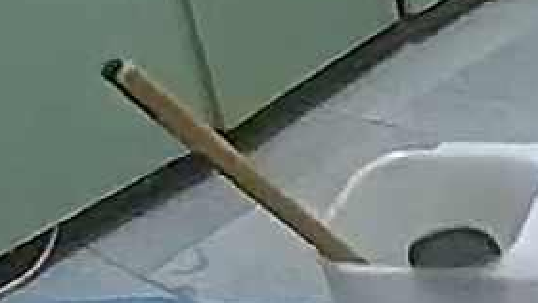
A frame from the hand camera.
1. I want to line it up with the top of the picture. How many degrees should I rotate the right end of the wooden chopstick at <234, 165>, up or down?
turn it up by 40 deg
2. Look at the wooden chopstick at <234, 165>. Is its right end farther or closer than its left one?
farther
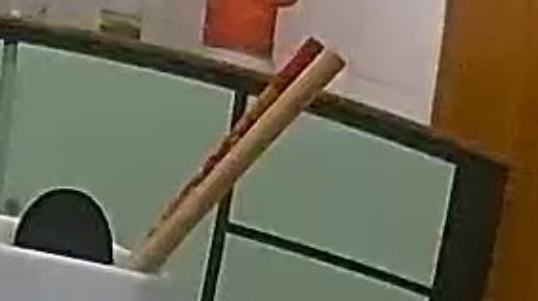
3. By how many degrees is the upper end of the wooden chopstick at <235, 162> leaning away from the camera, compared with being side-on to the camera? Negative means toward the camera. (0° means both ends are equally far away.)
-6
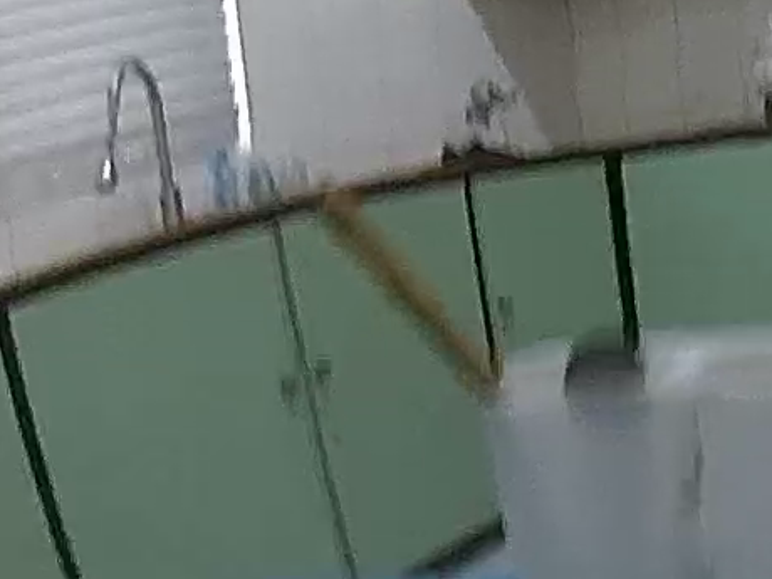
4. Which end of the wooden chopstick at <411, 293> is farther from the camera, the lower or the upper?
lower
